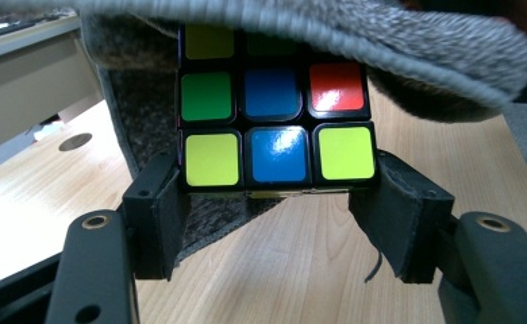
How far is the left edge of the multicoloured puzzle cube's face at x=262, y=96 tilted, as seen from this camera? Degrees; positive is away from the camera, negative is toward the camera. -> -2
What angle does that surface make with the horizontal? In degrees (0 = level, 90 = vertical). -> 50°
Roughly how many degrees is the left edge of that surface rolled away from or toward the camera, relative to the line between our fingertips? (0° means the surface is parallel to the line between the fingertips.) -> 2° away
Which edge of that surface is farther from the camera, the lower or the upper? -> Upper
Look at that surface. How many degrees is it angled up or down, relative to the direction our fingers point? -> 23° up
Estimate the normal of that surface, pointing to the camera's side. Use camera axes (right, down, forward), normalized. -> x=0.04, y=-0.10, z=-0.99
